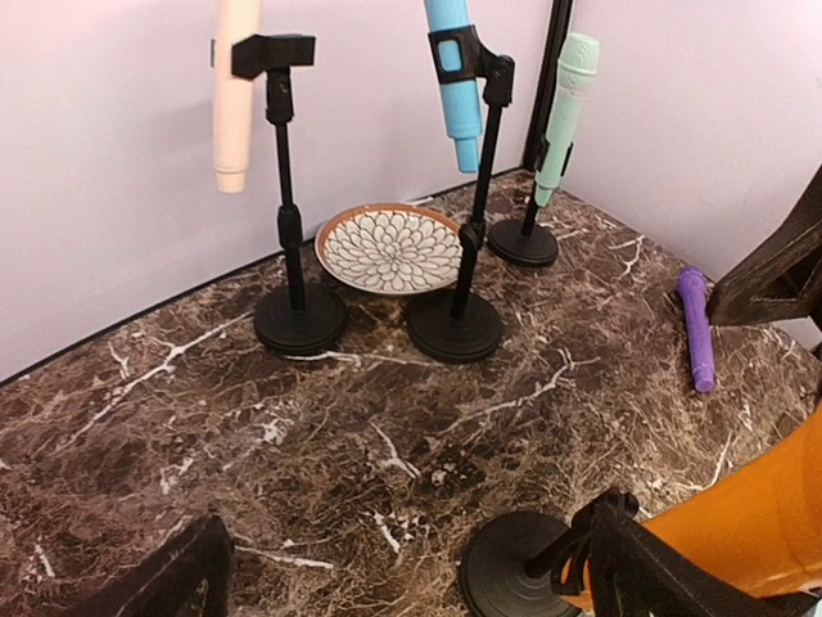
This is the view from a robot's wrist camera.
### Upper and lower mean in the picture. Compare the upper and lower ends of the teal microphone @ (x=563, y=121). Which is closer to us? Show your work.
Ends: lower (x=542, y=207); upper (x=582, y=34)
Axis, upper to lower (right, down, forward): (-0.02, 0.64, 0.77)
Result: The upper end.

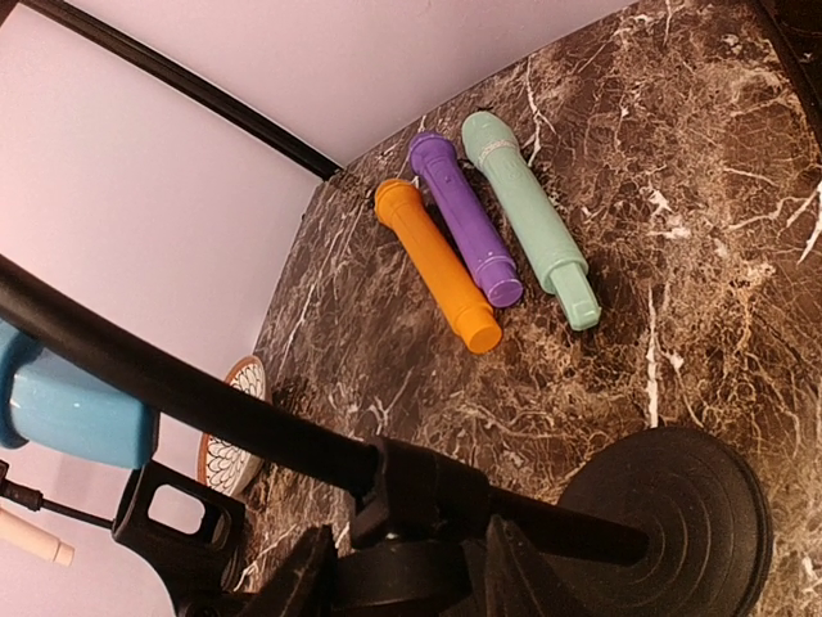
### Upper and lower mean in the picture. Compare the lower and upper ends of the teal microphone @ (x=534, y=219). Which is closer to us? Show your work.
Ends: lower (x=591, y=327); upper (x=469, y=116)
Axis, upper to lower (right, down, forward): (0.17, 0.76, -0.63)
Result: The lower end.

